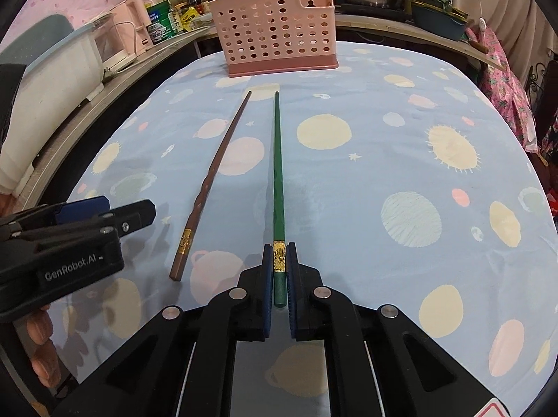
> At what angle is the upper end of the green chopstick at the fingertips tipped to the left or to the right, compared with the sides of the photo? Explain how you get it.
Ends: upper [276, 91]; lower [281, 308]
Result: To the left by 1°
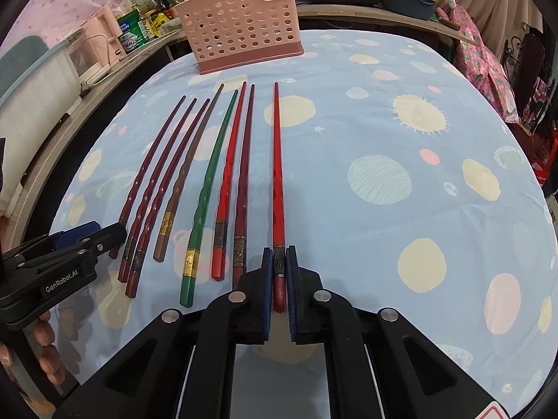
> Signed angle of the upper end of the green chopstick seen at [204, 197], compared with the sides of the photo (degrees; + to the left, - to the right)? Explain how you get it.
Ends: upper [237, 90]; lower [185, 307]
Result: -13
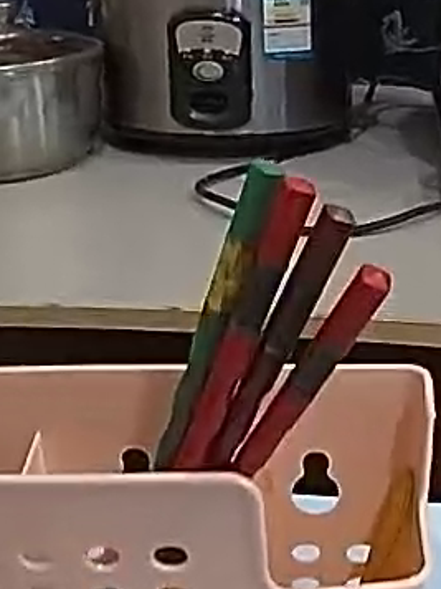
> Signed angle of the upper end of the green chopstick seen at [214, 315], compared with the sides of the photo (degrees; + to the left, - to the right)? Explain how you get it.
Ends: upper [267, 161]; lower [160, 470]
Result: -19
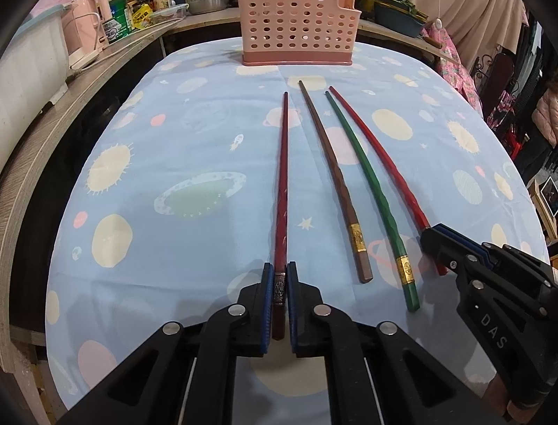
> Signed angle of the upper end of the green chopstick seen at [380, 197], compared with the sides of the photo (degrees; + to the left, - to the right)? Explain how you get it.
Ends: upper [326, 91]; lower [414, 311]
Result: 22
